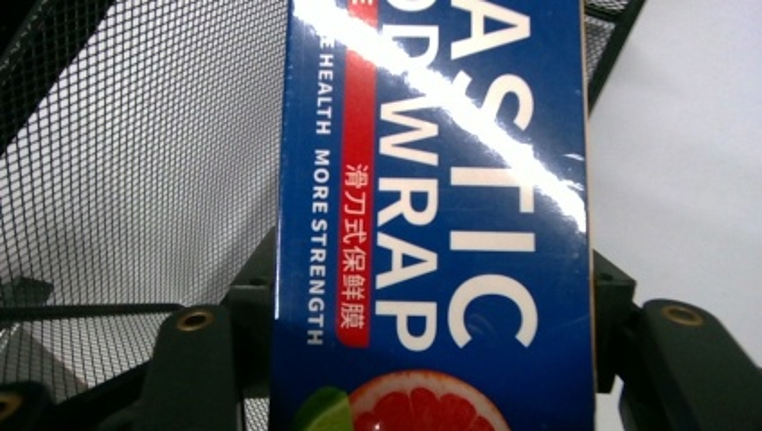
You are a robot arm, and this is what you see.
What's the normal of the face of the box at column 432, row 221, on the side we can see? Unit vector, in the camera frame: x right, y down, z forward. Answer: [-0.02, -0.10, -1.00]
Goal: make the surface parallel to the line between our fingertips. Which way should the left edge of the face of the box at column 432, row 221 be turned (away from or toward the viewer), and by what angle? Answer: Turn it toward the viewer by 1°
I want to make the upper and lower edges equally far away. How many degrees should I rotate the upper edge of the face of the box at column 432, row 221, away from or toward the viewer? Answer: Turn it toward the viewer by 5°
